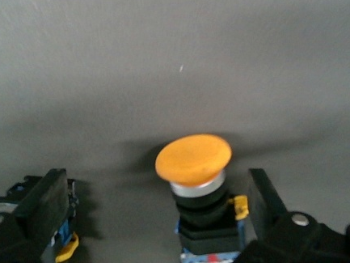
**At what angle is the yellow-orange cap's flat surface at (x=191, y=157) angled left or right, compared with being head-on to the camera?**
left by 12 degrees

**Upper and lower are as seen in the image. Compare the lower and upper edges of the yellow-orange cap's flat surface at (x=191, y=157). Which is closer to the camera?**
the lower edge

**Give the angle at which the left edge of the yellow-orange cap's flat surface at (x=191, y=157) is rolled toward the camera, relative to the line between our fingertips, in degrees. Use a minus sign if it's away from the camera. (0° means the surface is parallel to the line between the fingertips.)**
-9

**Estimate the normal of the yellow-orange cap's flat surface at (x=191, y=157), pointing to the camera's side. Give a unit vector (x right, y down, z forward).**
[-0.17, -0.78, -0.60]

